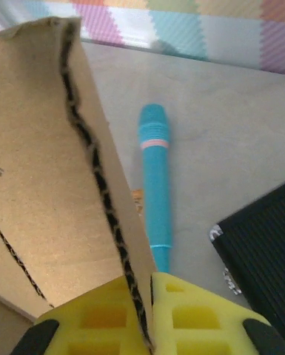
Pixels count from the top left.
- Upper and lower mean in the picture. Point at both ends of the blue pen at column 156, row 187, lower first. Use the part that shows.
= column 161, row 272 and column 150, row 104
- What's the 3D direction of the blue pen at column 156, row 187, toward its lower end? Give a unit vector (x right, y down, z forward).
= (0.04, 0.93, -0.37)
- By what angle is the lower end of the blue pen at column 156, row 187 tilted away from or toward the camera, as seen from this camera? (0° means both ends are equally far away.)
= Toward by 21 degrees.
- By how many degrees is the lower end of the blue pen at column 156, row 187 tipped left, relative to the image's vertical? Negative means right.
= -4
